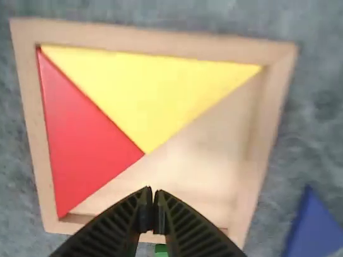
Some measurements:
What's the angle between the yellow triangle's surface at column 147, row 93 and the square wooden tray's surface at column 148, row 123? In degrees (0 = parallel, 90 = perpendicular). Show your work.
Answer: Normal (right, down, forward): (-0.03, 0.40, -0.91)
Other normal: (-0.01, 0.42, -0.91)
Result: 2°
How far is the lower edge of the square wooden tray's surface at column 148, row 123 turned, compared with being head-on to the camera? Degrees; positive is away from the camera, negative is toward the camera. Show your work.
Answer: Normal (right, down, forward): (-0.01, 0.42, -0.91)
Result: 24
